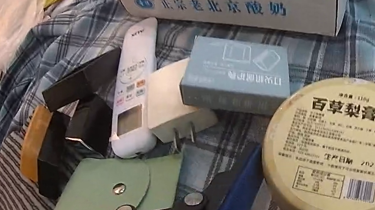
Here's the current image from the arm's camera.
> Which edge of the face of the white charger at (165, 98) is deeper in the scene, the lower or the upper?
Upper
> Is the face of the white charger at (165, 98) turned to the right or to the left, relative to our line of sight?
Left
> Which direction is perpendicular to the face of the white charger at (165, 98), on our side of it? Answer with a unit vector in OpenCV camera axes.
(-0.46, -0.52, -0.72)
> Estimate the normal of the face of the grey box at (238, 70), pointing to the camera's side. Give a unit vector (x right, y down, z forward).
(-0.07, -0.59, -0.81)
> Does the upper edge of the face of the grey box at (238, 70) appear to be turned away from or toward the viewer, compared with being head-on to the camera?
Away
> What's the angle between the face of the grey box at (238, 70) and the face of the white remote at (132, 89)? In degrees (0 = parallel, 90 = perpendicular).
22°
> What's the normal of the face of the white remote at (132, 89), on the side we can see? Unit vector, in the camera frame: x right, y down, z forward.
(-0.44, -0.53, -0.72)
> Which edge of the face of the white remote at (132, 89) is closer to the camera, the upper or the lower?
Lower
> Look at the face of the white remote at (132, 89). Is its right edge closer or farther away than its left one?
Closer
